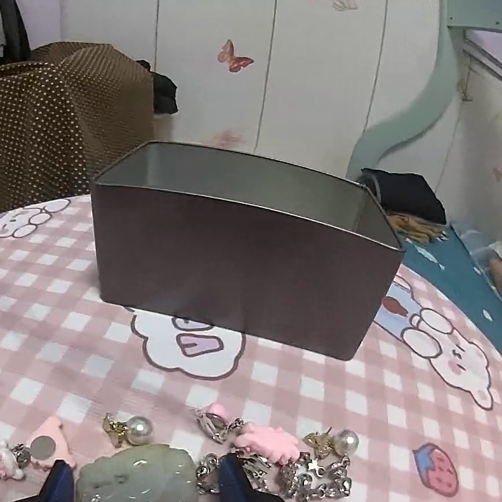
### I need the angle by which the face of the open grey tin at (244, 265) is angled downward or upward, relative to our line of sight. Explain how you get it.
Normal (right, down, forward): x=-0.09, y=0.48, z=-0.87
Result: 31° down

